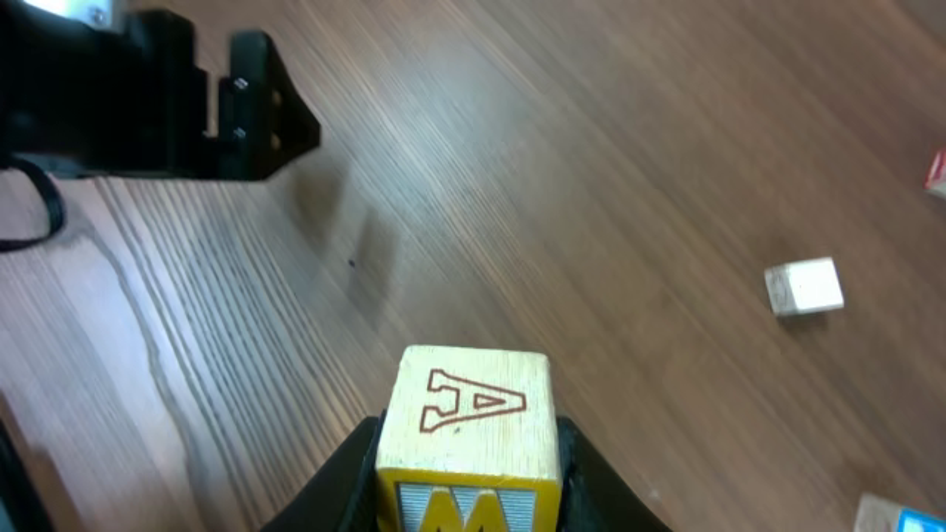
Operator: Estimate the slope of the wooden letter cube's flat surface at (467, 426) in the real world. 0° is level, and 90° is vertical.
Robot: 46°.
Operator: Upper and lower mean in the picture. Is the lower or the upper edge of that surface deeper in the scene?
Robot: The upper edge.
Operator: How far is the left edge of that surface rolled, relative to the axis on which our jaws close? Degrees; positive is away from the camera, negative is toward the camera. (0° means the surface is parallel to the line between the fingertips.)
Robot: 0
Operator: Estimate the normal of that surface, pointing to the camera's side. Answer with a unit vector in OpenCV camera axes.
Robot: [0.01, -0.82, -0.58]
